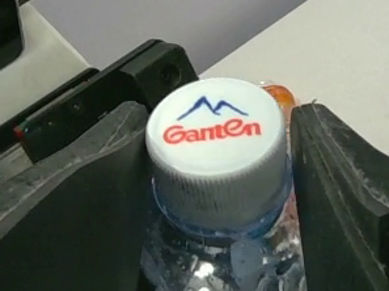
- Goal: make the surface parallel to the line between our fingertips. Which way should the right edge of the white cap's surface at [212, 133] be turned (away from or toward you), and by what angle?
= Turn it 8 deg away from me.
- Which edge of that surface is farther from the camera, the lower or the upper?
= Upper.
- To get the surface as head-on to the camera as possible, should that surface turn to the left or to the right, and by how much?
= Turn it 11 deg right.
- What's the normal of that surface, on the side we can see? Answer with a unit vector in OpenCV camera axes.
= [-0.18, -0.57, -0.81]
